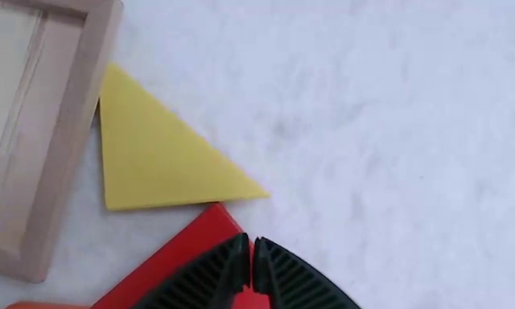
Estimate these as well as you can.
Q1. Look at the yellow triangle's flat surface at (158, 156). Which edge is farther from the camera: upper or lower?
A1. The upper edge.

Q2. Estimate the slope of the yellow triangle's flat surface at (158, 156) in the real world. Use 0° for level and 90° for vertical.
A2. 2°.

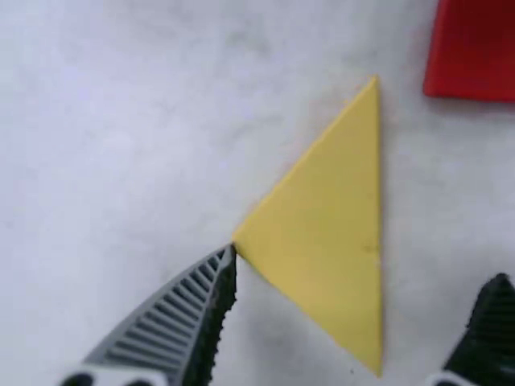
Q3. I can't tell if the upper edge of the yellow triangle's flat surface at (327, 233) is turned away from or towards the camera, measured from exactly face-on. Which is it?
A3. Towards the camera.

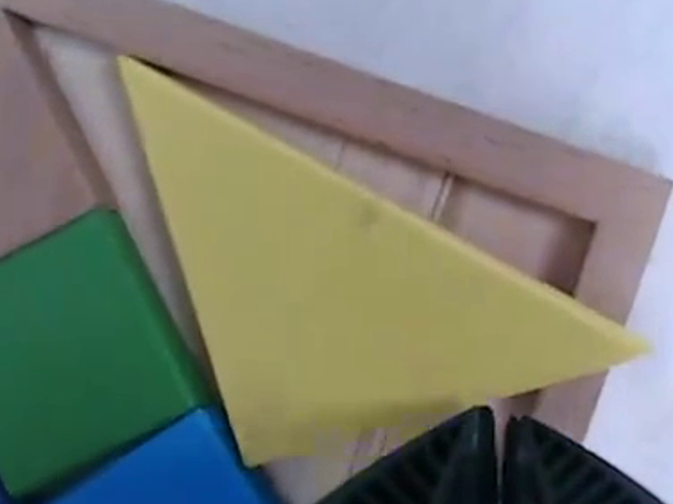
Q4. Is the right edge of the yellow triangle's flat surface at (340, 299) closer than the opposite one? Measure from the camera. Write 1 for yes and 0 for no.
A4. 1

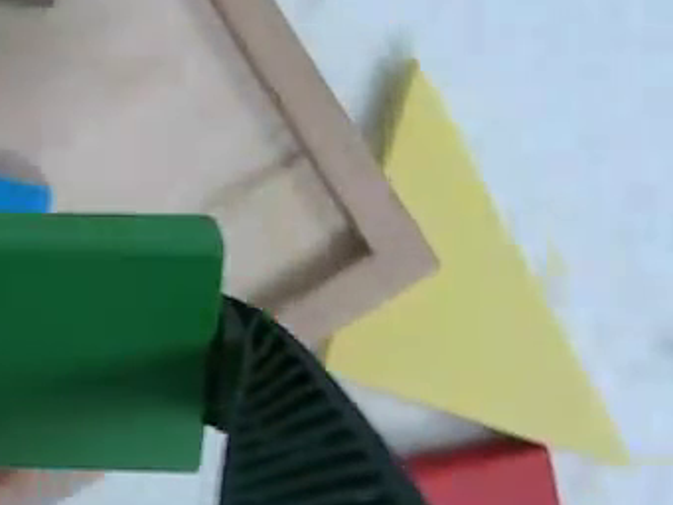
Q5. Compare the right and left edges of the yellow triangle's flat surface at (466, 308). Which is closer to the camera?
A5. The left edge.

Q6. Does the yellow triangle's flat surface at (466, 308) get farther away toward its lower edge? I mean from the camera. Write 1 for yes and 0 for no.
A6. 1

